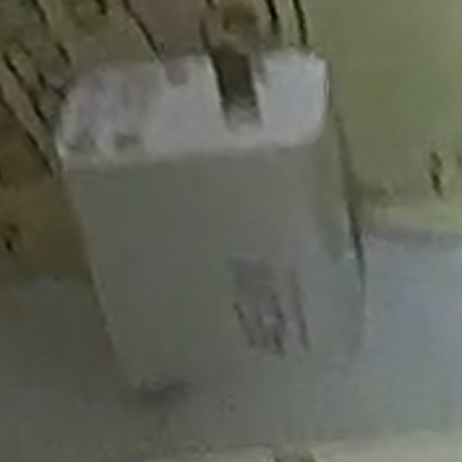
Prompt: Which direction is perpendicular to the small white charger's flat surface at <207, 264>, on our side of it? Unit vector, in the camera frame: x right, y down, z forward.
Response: x=-0.09, y=0.66, z=-0.75

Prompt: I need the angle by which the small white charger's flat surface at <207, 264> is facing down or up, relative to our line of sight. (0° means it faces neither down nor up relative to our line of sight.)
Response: 43 deg down.

